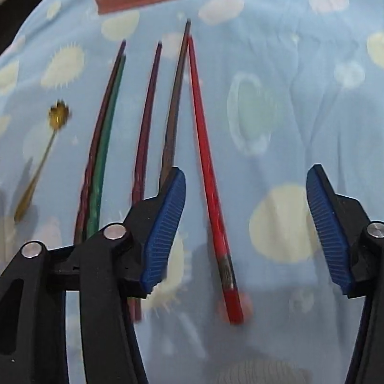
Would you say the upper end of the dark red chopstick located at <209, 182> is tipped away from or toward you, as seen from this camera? Away.
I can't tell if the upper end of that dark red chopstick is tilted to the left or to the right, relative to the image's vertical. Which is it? Left.
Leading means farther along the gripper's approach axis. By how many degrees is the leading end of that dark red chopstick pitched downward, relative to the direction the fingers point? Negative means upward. -34
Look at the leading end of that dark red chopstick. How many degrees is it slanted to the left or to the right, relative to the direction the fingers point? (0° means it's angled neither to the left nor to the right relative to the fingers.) Left by 15°.
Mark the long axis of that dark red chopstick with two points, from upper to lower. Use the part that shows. <189, 36> and <238, 324>
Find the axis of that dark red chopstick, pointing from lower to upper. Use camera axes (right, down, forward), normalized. x=-0.11, y=-0.90, z=0.42
